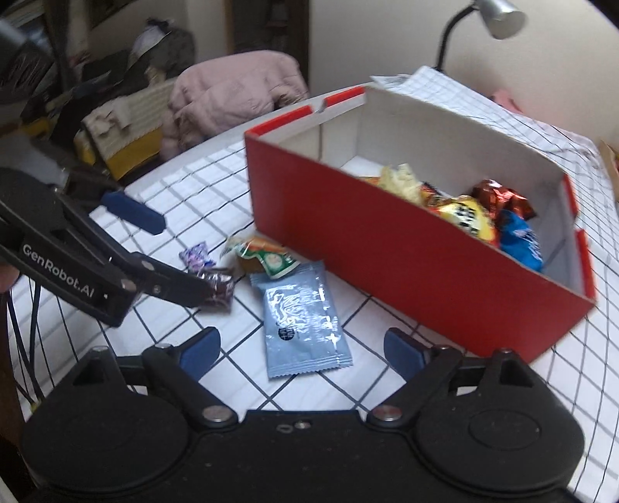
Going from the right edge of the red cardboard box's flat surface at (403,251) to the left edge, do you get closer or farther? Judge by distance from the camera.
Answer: Farther.
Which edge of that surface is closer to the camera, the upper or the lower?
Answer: The upper edge.
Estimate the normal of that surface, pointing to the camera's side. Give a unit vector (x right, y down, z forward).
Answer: [-0.60, 0.63, -0.49]
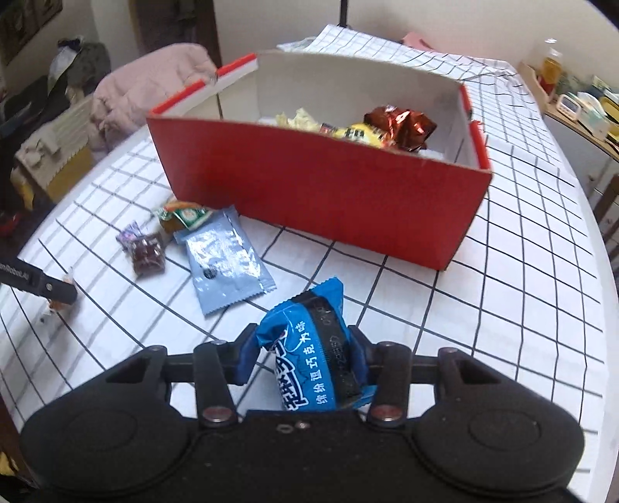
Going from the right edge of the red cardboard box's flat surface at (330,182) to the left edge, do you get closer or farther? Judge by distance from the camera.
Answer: Farther.
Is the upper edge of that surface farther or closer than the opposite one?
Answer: Closer.
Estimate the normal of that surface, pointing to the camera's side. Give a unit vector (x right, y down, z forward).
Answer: [-0.35, 0.78, -0.51]
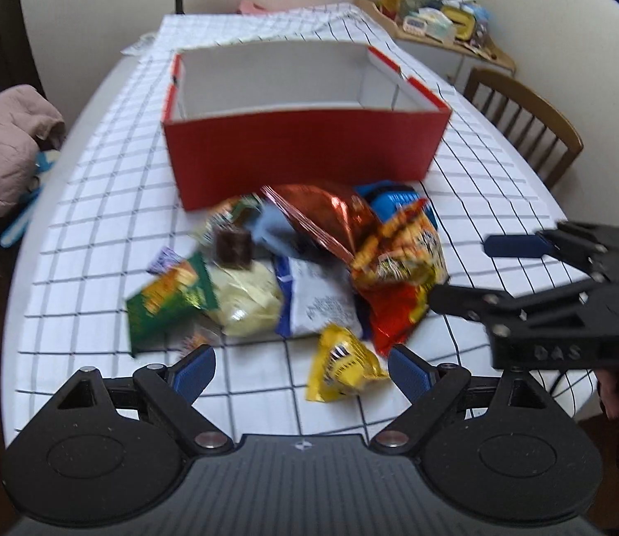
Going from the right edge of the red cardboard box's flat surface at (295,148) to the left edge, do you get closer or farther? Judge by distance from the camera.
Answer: Closer.
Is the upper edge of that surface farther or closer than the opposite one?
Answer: Closer.
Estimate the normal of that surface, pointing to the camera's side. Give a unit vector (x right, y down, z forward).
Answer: [0.25, 0.86, -0.44]
